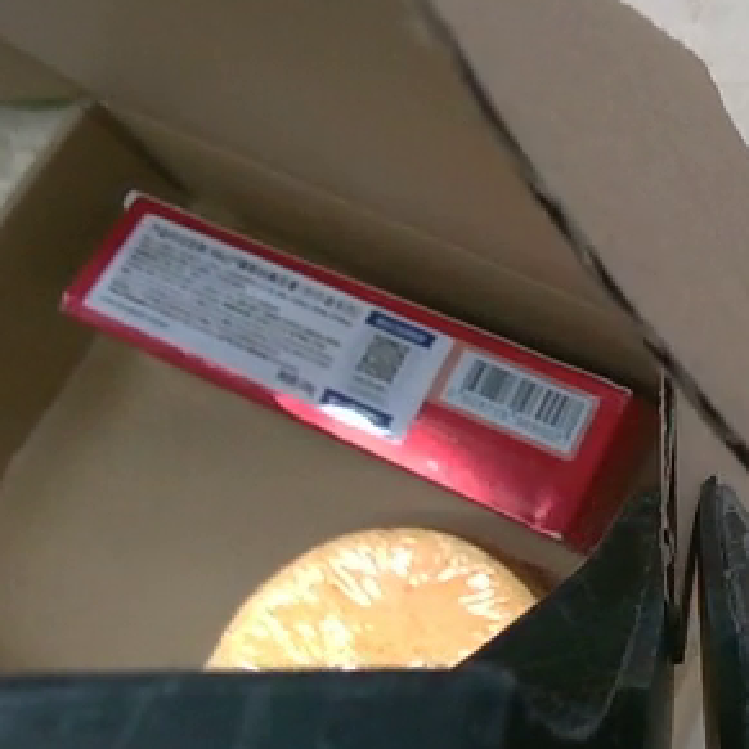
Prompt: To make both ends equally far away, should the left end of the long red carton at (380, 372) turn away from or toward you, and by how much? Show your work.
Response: Ends: left (90, 245); right (633, 482)
Axis, right to left (right, down, forward): [-0.78, -0.36, 0.51]
Result: Turn it toward me by 33°

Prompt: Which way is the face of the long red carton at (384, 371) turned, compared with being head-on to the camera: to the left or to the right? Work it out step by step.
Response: Normal (right, down, forward): [-0.41, -0.32, -0.85]
Result: To the left

